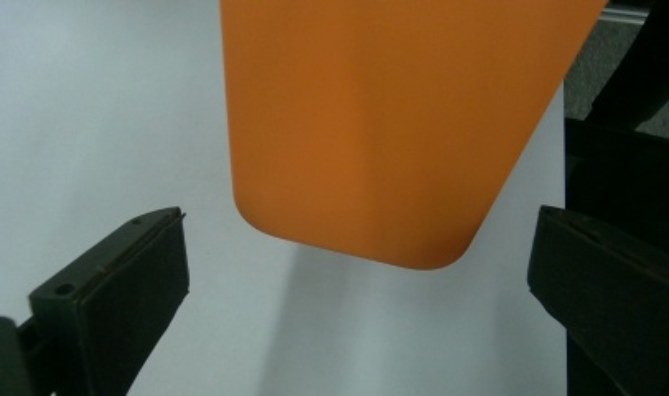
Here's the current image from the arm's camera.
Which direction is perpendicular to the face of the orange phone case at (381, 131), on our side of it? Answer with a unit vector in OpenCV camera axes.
x=-0.19, y=0.61, z=-0.77
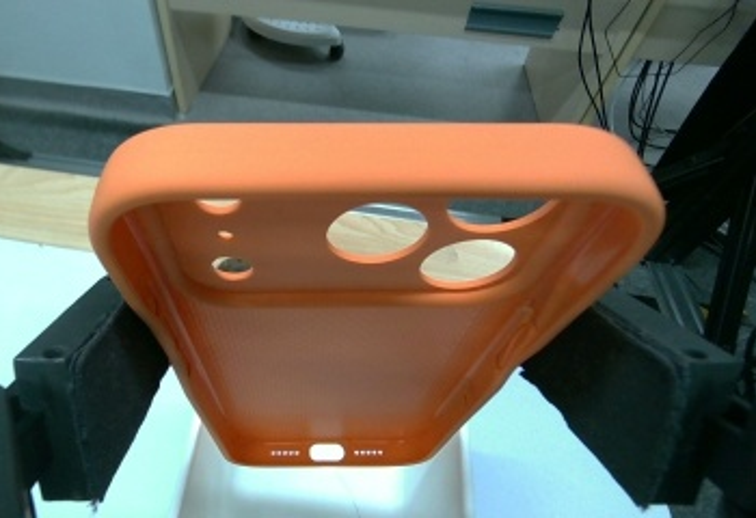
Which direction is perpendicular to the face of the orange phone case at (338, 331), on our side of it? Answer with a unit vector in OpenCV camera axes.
x=0.10, y=0.78, z=-0.62
